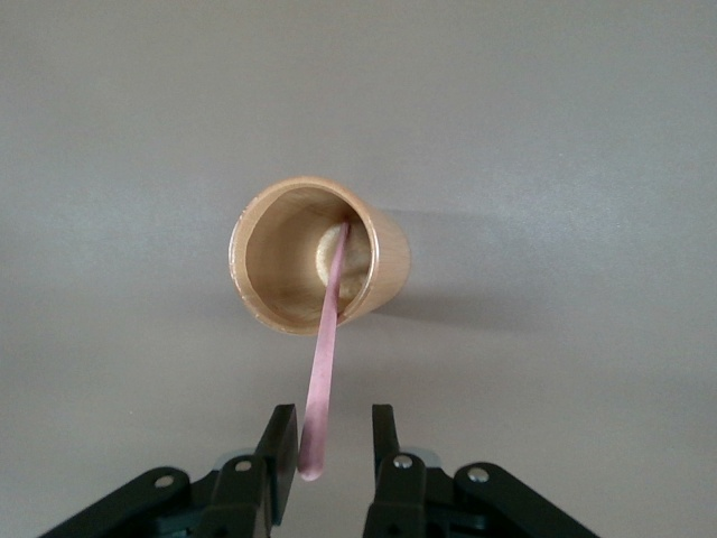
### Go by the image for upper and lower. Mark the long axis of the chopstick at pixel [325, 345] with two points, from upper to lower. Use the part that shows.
[342, 223] and [308, 480]

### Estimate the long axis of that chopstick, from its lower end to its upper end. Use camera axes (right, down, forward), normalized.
(0.01, -0.40, 0.91)

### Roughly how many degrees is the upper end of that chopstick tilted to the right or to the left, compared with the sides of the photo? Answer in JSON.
{"direction": "right", "degrees": 8}

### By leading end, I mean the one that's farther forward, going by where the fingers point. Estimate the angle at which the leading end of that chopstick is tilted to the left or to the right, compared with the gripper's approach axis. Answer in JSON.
{"direction": "right", "degrees": 1}

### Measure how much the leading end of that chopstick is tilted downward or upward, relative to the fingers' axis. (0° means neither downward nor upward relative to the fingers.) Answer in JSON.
{"direction": "up", "degrees": 17}

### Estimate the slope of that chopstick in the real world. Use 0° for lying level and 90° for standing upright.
64 degrees

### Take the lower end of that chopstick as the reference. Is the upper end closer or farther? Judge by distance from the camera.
Farther

